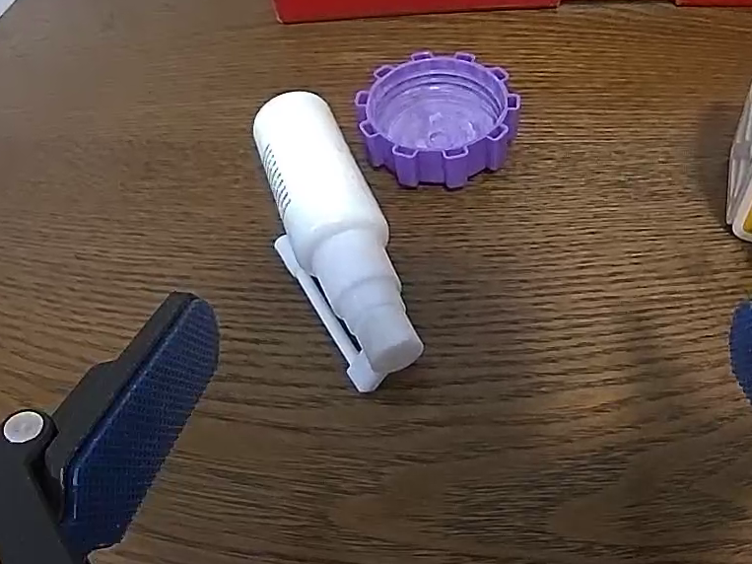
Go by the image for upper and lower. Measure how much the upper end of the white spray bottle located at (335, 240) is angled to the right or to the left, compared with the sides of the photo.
21° to the left
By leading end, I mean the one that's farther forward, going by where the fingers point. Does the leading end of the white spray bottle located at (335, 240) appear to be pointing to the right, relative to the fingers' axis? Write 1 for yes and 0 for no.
0
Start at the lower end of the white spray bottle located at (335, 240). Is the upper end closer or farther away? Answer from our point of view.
Farther away
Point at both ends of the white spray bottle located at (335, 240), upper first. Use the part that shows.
(282, 93) and (395, 383)
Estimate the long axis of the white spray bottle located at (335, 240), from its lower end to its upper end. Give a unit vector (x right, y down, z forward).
[-0.35, -0.85, 0.40]
